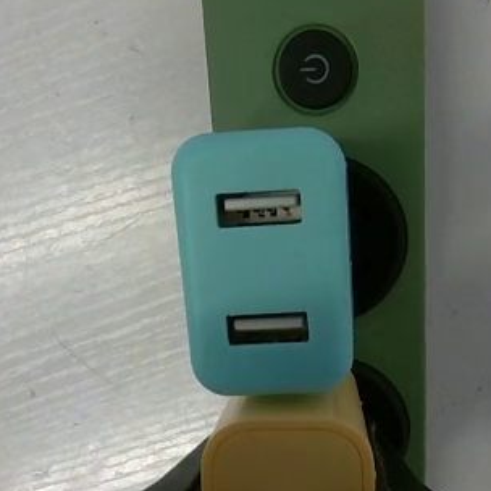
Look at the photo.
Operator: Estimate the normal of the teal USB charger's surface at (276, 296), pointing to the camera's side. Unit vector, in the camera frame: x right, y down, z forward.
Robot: (-0.11, 0.21, -0.97)
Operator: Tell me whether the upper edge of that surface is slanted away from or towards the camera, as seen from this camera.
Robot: towards the camera
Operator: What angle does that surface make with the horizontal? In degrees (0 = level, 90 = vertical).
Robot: 6°
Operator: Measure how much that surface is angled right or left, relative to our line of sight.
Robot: left by 4°
